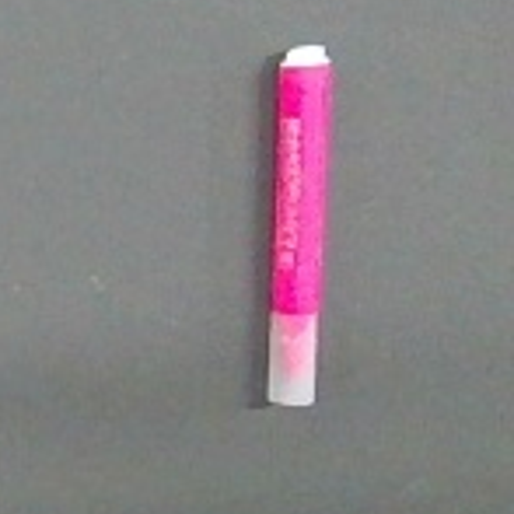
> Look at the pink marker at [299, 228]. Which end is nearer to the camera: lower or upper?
Upper.
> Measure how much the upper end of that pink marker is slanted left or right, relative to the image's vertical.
2 deg right.
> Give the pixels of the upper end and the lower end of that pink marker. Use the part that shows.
[307, 48] and [291, 404]
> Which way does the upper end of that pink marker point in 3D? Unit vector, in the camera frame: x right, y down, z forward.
x=0.00, y=-0.98, z=-0.17
